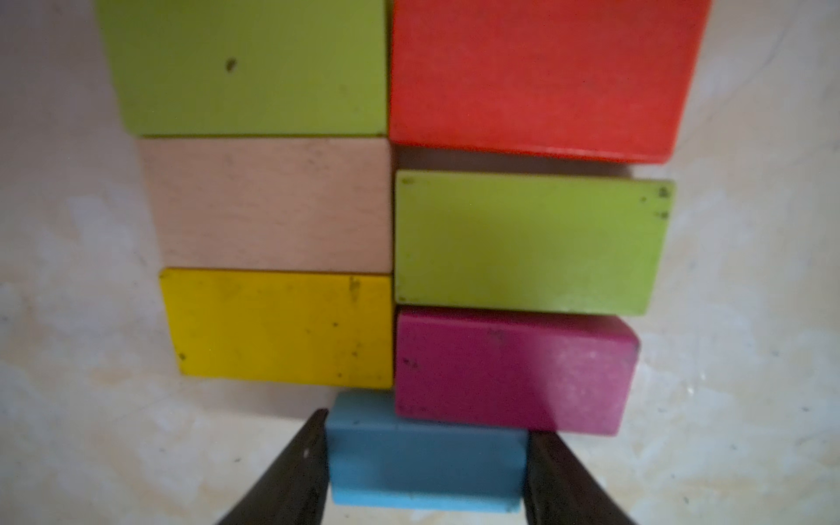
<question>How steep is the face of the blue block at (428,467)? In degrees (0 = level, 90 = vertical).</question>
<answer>3°</answer>
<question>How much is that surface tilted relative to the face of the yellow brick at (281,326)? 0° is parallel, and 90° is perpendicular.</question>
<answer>2°</answer>
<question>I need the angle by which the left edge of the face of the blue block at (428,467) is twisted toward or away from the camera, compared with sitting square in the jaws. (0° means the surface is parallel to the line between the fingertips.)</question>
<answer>away from the camera by 3°</answer>
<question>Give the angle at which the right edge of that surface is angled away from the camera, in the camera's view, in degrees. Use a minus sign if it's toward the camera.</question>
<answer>-3</answer>
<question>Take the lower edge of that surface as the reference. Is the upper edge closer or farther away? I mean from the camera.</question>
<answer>closer</answer>
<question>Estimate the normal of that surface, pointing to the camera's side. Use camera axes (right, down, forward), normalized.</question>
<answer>[-0.06, 0.24, -0.97]</answer>
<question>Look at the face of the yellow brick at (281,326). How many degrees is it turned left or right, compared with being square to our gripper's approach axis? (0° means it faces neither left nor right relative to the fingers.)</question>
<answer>left by 3°</answer>
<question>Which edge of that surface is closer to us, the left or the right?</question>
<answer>the right edge</answer>
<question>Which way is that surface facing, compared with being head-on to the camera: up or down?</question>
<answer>down</answer>
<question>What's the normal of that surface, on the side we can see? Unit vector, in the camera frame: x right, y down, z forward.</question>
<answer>[-0.07, 0.28, -0.96]</answer>
